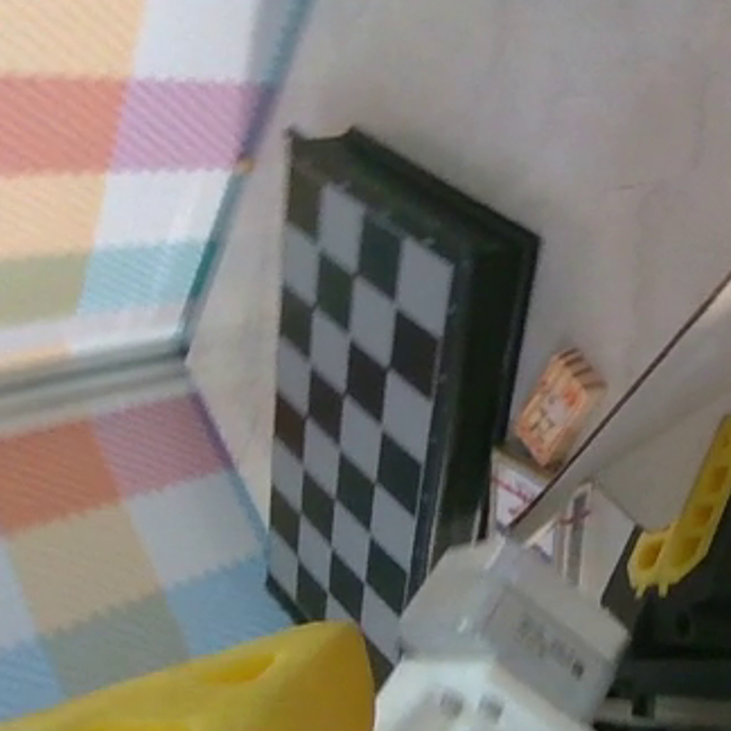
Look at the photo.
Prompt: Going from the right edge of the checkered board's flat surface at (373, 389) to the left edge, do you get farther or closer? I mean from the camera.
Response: farther

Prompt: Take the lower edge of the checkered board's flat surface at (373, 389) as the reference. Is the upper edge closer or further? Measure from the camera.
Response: closer

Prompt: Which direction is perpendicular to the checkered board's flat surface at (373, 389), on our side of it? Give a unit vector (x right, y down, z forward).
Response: [-0.84, 0.21, -0.49]

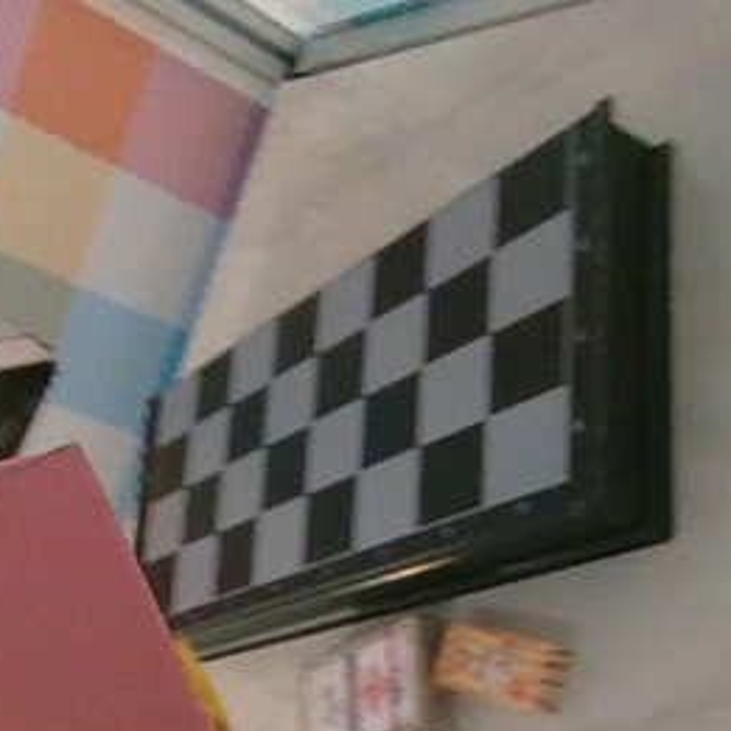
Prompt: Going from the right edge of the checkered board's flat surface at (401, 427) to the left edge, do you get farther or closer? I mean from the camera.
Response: farther

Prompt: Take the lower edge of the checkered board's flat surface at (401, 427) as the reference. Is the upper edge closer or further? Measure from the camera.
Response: further

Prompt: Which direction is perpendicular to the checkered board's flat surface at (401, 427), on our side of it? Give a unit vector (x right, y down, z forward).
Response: [-0.74, -0.35, -0.57]

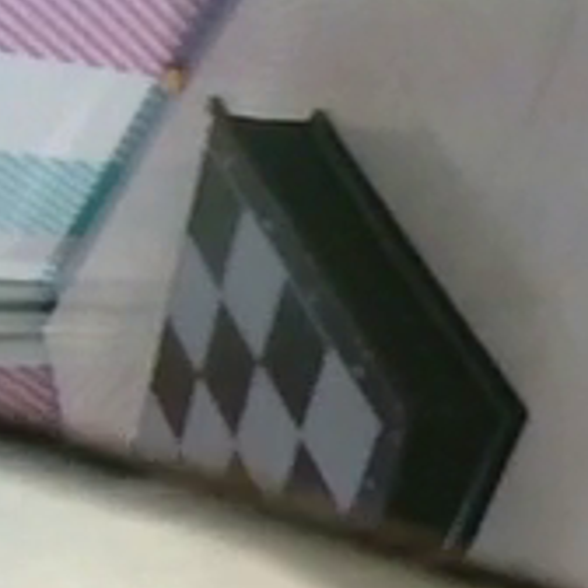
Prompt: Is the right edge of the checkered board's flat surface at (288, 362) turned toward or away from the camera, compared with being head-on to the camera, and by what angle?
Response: 65 deg toward

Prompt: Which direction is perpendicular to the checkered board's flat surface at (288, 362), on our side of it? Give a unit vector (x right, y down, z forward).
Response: [-0.91, 0.00, -0.42]

